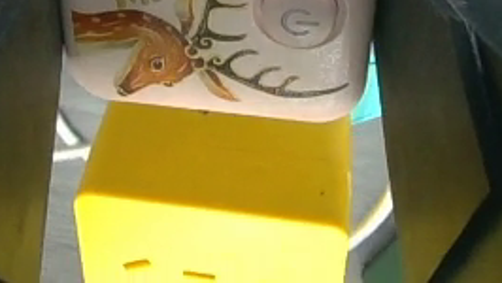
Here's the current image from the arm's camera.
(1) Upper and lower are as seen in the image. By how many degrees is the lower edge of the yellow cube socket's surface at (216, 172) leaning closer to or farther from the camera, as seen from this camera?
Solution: closer to the camera by 26 deg
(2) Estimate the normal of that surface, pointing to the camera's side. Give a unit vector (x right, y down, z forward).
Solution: (0.01, -0.46, -0.89)
